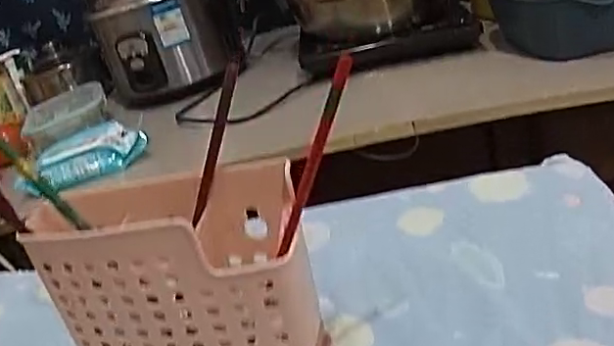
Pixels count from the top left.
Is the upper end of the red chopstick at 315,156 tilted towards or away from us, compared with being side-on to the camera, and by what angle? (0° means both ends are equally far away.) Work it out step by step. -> Ends: upper 348,53; lower 279,259
Axis, lower to upper (right, down, forward): [0.32, -0.93, -0.19]
Result: 10 degrees towards
